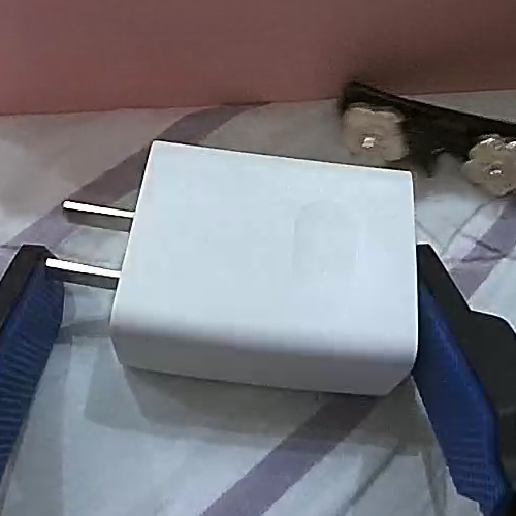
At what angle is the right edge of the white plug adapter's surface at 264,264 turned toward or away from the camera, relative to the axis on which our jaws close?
Away from the camera by 1°
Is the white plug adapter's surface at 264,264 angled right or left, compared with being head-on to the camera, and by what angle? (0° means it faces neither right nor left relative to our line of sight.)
Right by 6°
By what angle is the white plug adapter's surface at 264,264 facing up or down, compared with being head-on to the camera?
Up by 24°
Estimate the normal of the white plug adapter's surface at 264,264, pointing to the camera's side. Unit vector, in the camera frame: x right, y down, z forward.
x=0.09, y=-0.42, z=-0.90
